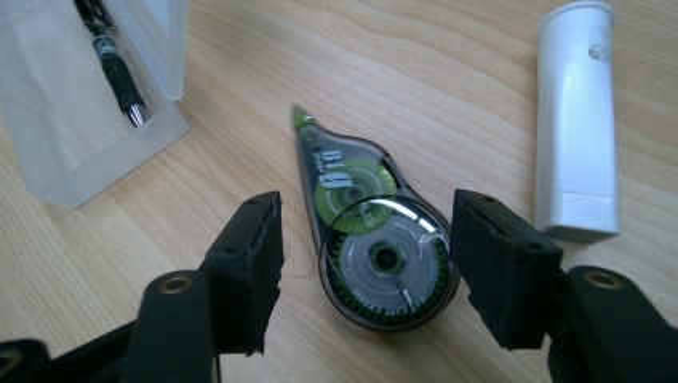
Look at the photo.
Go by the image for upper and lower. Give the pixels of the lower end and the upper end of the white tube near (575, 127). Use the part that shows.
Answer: (574, 242) and (575, 1)
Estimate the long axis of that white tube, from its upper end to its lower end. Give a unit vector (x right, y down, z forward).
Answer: x=-0.19, y=0.94, z=-0.27
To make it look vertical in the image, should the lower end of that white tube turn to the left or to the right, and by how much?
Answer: 0 degrees.
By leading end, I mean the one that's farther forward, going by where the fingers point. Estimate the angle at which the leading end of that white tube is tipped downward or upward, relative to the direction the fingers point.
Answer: 56 degrees upward.
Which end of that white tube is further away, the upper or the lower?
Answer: The upper end.
